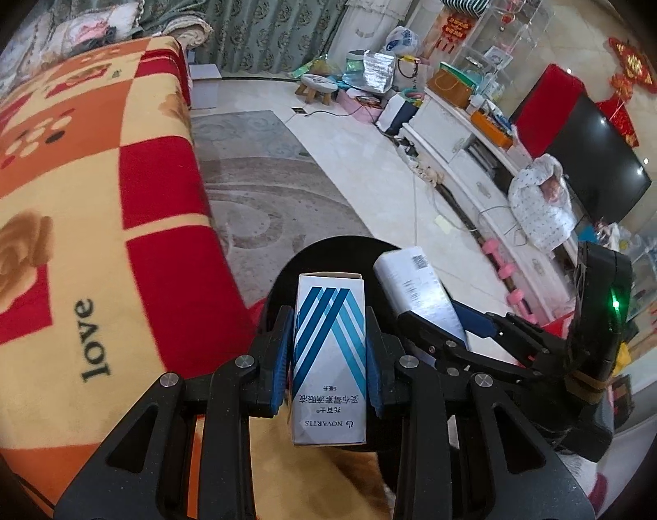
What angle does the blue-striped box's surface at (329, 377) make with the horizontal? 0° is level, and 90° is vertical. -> 17 deg
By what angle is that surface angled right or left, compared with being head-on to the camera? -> 7 deg right
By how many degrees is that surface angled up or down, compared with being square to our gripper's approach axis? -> 42 deg up
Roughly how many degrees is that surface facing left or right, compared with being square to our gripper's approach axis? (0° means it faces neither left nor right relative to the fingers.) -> 7 deg right
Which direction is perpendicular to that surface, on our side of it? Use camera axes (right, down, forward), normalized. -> [0.12, -0.43, -0.90]
